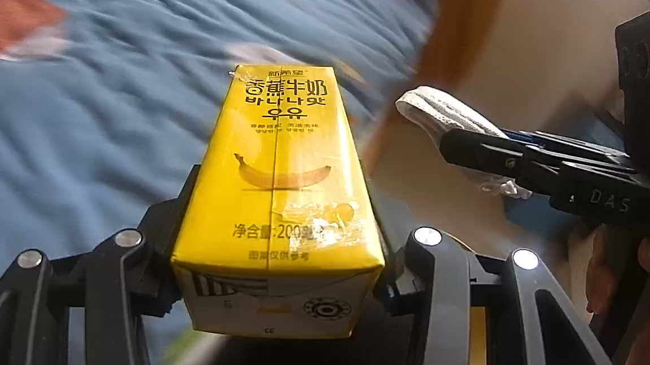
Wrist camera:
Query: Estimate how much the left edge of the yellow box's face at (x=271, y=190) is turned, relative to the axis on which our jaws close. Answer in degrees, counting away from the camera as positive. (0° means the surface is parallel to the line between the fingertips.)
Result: 2
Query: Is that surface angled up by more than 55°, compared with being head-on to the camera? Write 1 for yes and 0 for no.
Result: 0
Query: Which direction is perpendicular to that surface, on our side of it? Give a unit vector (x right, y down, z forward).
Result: (0.06, -0.71, -0.70)
